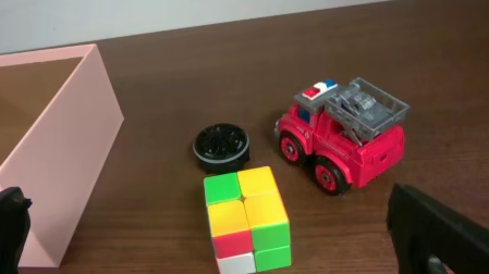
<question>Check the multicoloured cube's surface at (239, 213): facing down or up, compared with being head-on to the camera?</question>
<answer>Up.</answer>
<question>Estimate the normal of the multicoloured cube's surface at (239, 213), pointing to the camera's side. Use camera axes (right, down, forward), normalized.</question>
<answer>[-0.14, -0.72, -0.68]</answer>
